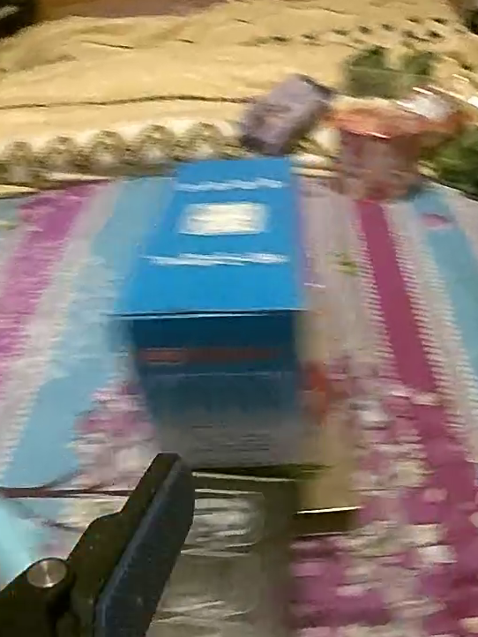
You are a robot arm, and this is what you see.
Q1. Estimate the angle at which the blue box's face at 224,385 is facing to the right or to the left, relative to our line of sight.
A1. To the left by 2°.

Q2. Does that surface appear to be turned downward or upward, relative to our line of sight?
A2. Downward.

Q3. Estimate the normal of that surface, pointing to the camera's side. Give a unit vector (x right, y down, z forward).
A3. x=-0.02, y=0.57, z=-0.82

